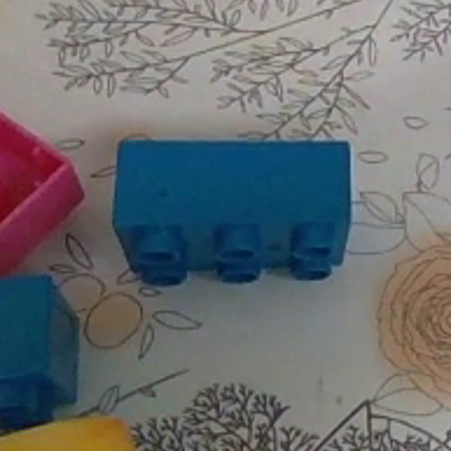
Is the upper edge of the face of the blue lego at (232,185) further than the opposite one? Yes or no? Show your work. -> Normal (right, down, forward): [-0.04, -0.34, -0.94]
Result: Yes
